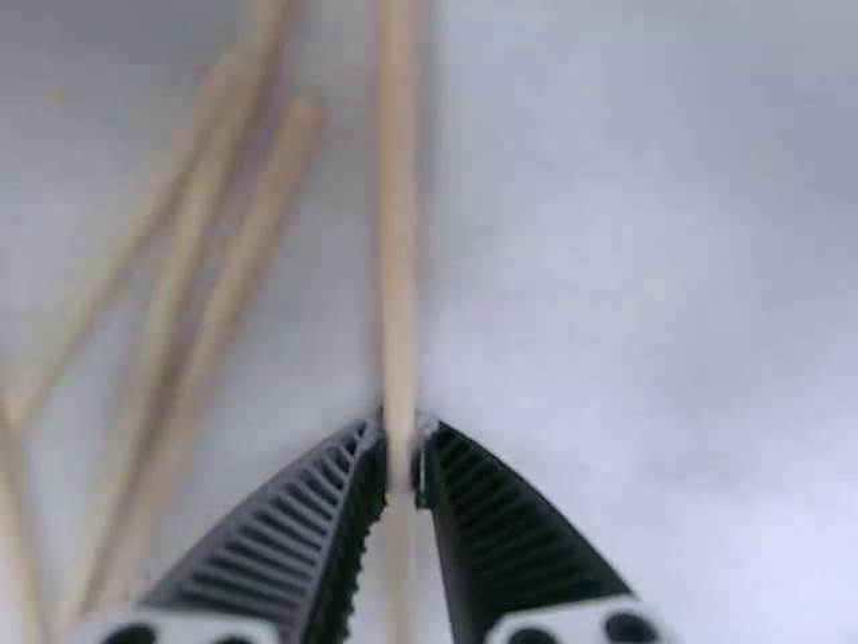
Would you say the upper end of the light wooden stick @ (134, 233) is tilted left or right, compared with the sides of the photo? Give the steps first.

Ends: upper (245, 51); lower (16, 429)
Result: right

